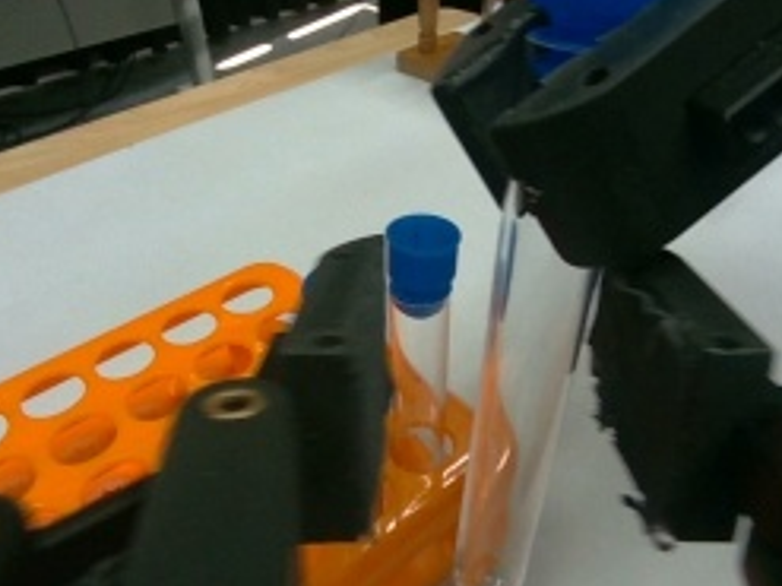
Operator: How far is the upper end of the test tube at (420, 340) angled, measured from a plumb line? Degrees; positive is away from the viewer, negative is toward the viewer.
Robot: 1
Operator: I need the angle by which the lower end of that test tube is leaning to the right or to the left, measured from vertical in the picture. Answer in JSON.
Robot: {"direction": "none", "degrees": 0}
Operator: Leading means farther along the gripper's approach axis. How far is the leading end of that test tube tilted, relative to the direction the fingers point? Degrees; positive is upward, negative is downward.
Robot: -71
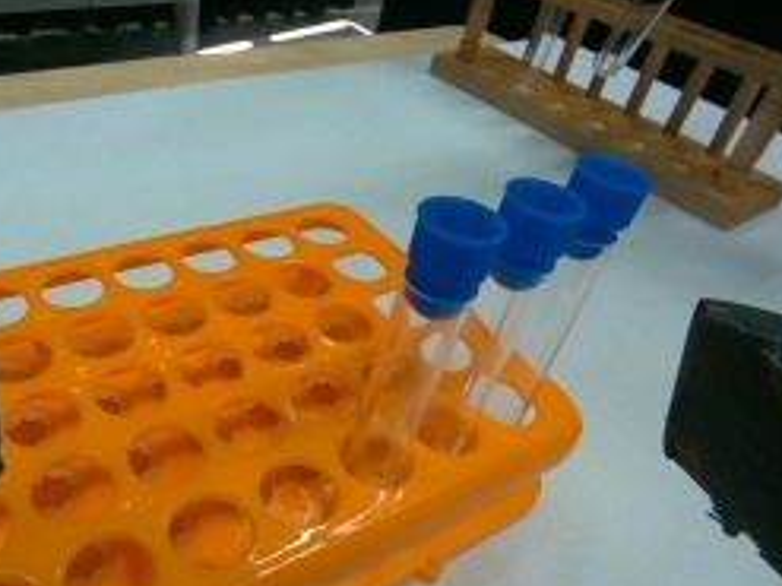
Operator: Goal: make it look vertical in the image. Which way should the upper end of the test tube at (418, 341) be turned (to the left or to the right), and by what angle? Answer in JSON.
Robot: {"turn": "left", "degrees": 20}
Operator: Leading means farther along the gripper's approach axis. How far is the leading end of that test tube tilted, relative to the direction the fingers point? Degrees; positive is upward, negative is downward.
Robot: -67
